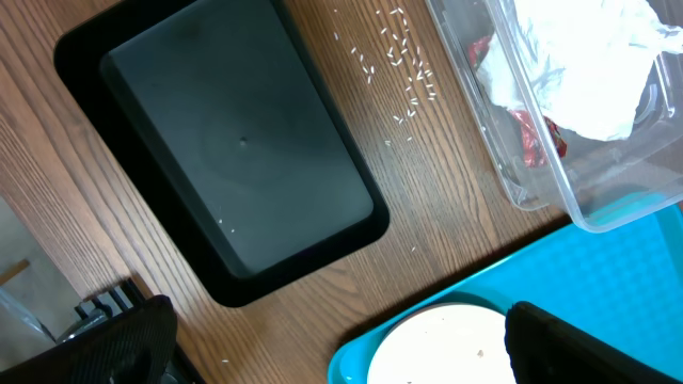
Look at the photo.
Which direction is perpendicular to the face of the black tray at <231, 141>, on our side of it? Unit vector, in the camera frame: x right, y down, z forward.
(0.04, 0.23, -0.97)

